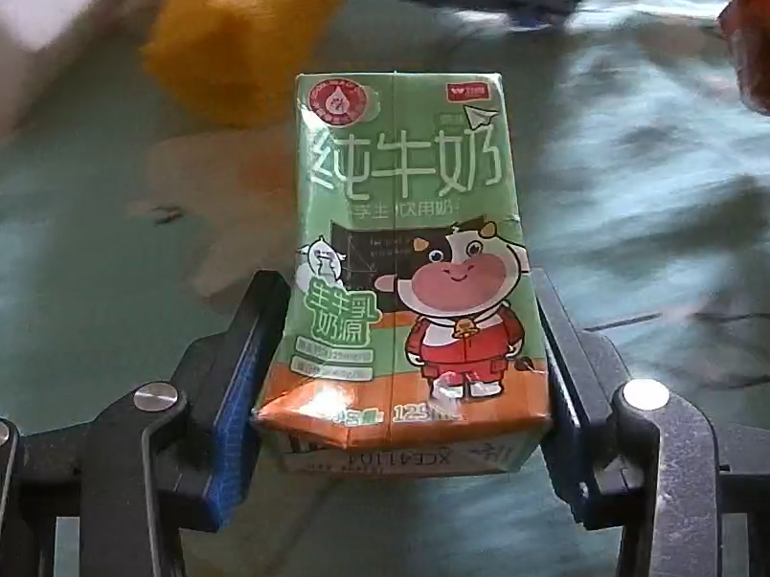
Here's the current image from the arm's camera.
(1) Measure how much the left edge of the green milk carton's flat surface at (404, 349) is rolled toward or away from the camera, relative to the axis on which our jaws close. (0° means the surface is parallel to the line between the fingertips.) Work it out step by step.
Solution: Normal (right, down, forward): [-0.07, -0.53, -0.84]
Line between the fingertips: [1.00, 0.01, -0.01]
Result: 3 degrees away
